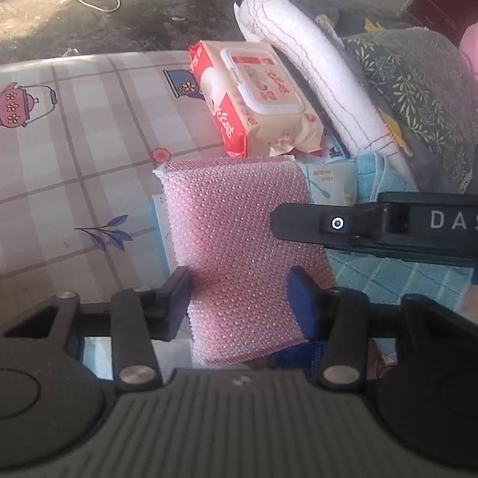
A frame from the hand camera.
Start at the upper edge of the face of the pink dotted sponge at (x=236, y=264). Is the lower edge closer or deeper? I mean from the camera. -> Closer
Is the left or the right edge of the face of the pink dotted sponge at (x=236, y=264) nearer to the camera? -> Left
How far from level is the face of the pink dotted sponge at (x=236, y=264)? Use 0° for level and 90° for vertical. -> 14°
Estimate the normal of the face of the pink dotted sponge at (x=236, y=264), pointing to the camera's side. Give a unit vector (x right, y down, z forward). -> [0.17, -0.23, -0.96]
